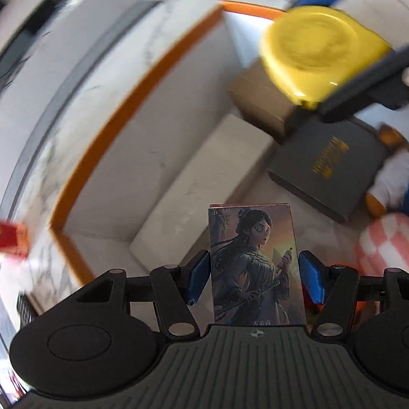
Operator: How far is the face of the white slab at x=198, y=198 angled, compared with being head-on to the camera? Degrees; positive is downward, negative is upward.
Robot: -14
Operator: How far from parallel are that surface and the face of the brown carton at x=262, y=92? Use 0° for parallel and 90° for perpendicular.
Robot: 4 degrees
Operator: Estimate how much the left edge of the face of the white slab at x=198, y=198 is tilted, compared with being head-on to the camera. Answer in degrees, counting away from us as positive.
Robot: 26
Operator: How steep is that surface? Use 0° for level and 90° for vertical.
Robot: 1 degree
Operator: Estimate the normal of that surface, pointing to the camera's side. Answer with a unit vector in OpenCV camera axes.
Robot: [-0.41, -0.20, -0.89]
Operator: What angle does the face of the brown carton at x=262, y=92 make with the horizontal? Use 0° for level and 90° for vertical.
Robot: 5 degrees
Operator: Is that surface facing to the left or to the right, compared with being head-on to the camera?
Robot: left
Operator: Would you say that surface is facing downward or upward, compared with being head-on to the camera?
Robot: up
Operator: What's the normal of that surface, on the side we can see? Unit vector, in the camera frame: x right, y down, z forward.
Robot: [-0.39, -0.14, -0.91]
